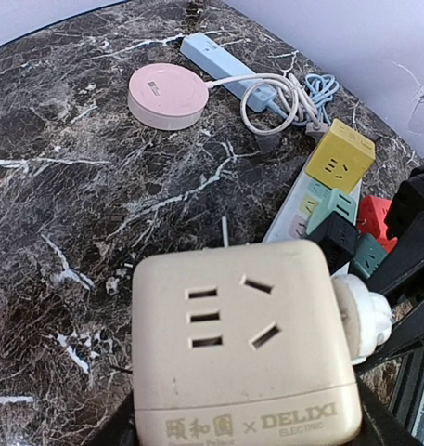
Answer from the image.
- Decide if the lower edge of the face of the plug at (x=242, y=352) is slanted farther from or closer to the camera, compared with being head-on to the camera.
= Closer.
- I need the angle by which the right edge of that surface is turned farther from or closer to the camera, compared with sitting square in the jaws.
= Farther by 2°.
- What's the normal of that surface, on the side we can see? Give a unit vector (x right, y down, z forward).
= (-0.08, -0.56, -0.83)
